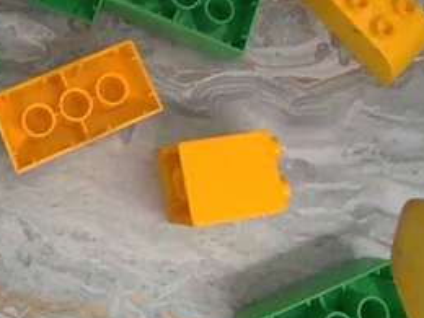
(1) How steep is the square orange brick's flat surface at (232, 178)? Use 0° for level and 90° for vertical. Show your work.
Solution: Normal (right, down, forward): [0.33, -0.06, -0.94]
Up: [0.34, -0.06, -0.94]
Result: 1°
